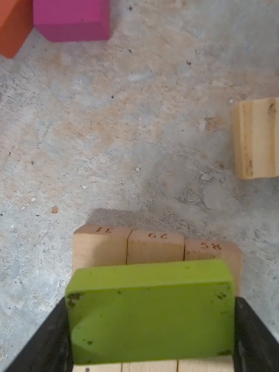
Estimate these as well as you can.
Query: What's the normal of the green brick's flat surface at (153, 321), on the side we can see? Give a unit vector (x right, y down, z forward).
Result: x=-0.05, y=0.16, z=-0.99
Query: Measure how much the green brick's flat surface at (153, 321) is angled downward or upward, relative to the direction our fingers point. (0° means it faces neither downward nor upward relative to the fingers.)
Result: up by 20°
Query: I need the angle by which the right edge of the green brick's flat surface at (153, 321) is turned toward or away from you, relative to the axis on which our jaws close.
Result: 0°
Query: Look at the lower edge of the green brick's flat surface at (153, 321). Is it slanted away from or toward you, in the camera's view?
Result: away
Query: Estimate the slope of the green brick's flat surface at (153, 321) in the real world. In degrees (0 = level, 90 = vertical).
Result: 6°
